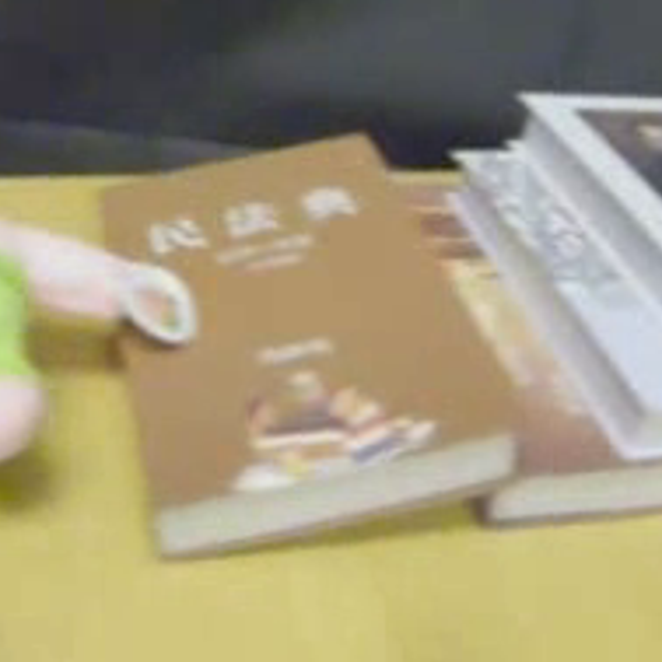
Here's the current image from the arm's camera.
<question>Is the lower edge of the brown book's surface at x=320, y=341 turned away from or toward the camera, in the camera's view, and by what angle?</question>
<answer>Toward by 47°.</answer>
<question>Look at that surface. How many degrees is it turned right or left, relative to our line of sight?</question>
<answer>Left by 6°.</answer>
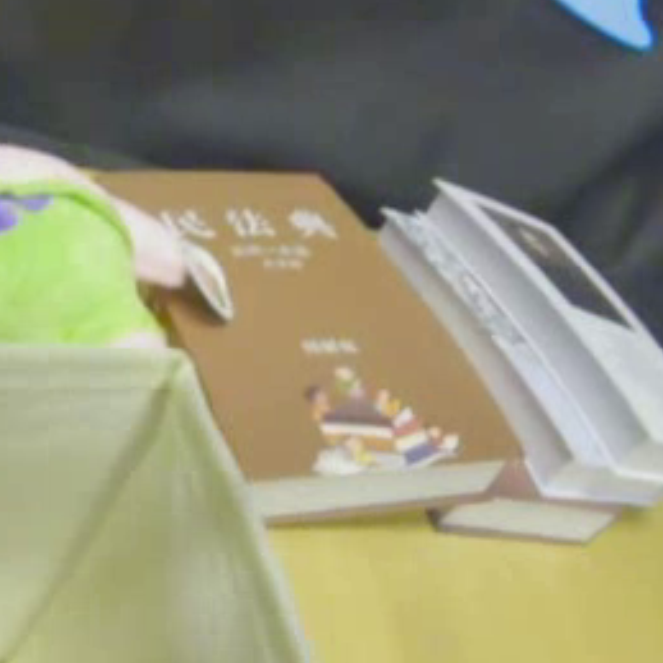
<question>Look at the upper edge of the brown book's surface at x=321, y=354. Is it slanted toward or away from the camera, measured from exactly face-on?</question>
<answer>Away.</answer>
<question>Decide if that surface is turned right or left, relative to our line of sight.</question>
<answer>Right.</answer>
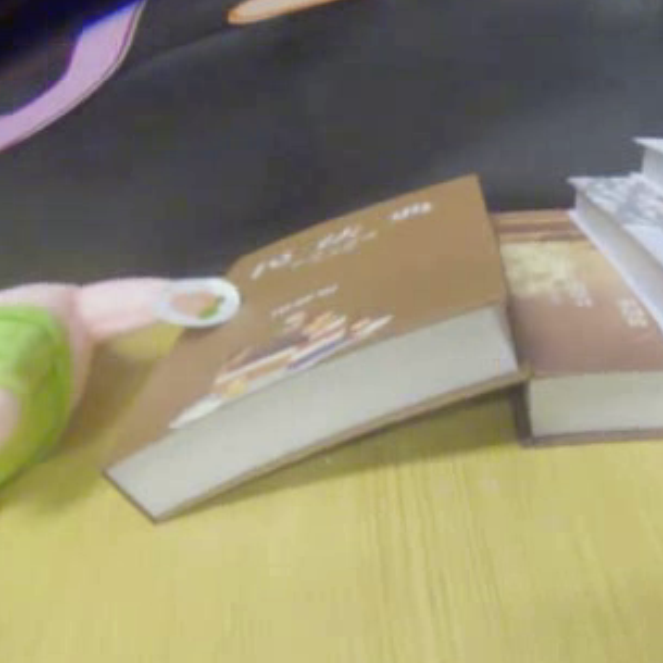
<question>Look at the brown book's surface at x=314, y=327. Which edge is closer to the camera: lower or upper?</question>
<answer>Lower.</answer>
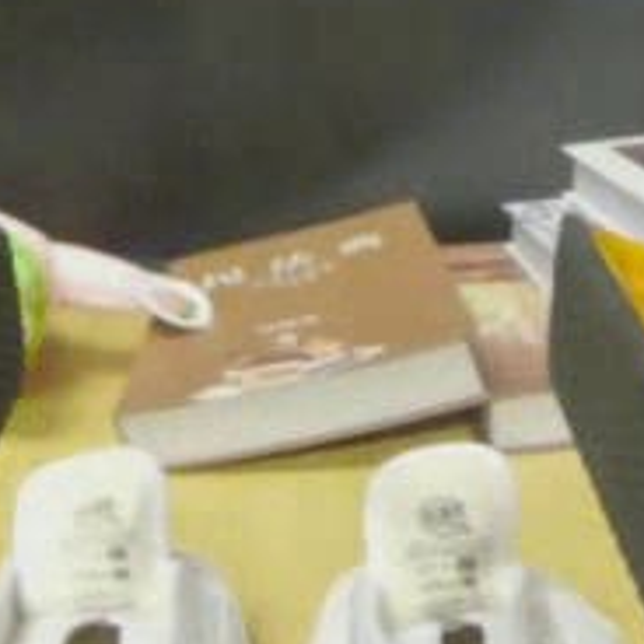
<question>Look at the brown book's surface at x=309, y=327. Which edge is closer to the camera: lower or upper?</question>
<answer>Lower.</answer>
